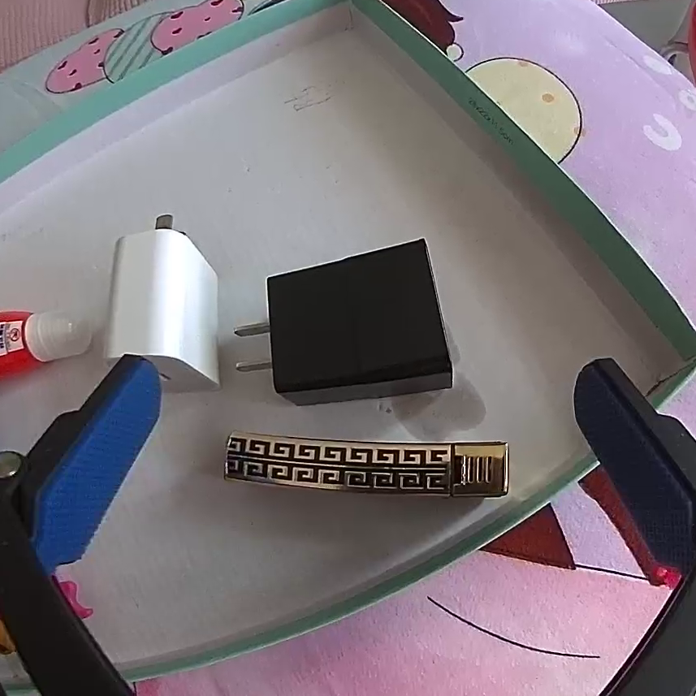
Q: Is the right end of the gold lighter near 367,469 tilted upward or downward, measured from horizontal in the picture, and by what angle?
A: 3° down
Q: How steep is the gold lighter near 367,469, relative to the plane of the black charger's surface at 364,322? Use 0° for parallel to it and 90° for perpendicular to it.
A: 4°
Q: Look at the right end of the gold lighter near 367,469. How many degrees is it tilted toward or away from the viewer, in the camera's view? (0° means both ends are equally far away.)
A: 7° toward
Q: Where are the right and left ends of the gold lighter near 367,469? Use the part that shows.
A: 509,470 and 225,453
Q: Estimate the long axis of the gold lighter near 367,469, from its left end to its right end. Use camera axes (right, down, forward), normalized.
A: (0.99, 0.04, -0.16)
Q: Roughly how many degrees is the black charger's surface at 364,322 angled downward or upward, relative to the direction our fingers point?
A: 43° up
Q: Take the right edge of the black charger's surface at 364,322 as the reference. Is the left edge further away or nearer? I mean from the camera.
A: further away
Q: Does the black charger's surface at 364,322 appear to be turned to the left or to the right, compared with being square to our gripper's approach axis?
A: left
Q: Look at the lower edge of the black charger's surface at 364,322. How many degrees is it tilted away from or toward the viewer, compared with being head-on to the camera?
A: 16° toward
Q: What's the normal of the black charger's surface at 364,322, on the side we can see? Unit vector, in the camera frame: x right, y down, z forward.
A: (-0.21, -0.22, -0.95)
